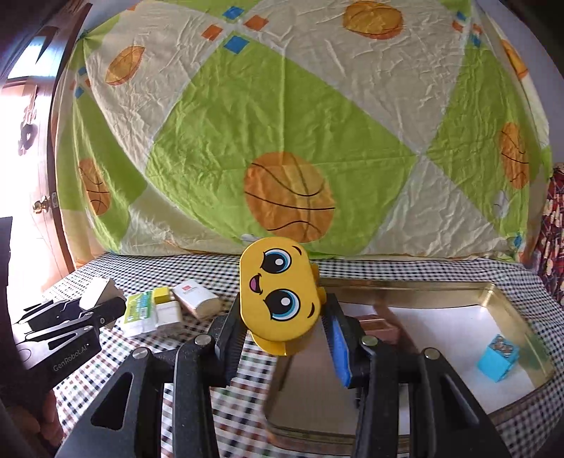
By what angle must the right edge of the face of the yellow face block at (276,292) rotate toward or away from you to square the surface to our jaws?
turn it away from me by 2 degrees
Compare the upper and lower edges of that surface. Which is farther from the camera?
upper
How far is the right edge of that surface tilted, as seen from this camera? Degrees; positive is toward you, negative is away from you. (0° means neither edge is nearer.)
3
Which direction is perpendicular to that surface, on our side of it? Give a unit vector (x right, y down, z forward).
[-0.03, -0.70, -0.71]
